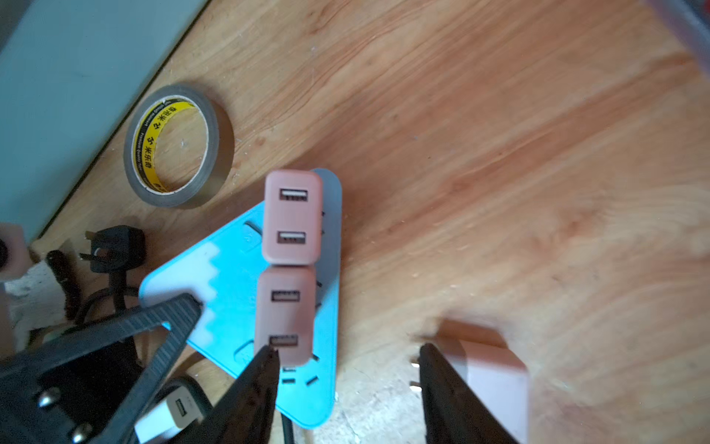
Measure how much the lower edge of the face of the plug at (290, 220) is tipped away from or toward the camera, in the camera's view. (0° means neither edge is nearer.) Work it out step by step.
Normal (right, down, forward): (0.21, -0.09, -0.97)
Result: Toward the camera by 6°.
